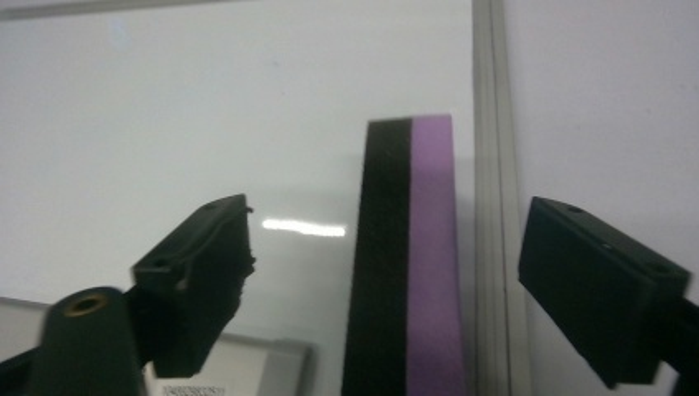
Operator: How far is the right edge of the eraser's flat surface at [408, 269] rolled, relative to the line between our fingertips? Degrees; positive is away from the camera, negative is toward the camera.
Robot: -15
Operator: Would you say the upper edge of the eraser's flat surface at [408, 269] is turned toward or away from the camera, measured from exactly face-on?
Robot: Away
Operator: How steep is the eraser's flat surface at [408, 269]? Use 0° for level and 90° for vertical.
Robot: 4 degrees
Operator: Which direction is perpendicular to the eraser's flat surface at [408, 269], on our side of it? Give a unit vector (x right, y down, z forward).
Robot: x=-0.25, y=-0.49, z=-0.84
